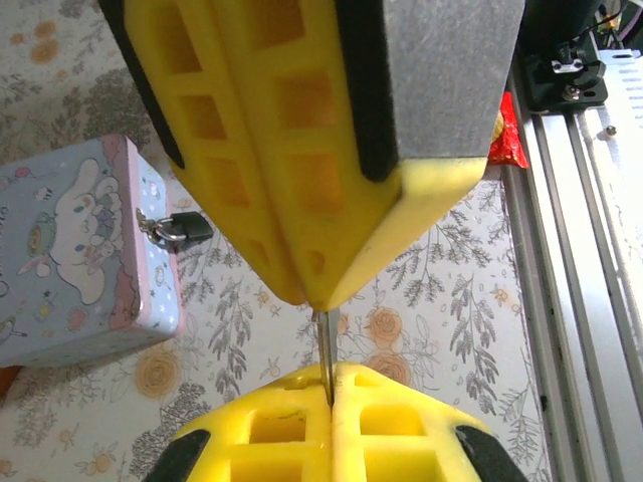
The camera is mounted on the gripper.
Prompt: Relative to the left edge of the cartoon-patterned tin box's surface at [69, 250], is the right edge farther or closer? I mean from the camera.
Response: Closer.

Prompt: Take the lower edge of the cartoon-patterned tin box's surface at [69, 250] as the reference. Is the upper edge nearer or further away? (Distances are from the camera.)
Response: Further away.

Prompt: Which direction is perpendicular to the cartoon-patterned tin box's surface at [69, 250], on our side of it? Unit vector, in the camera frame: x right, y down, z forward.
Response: x=-0.11, y=-0.36, z=-0.93

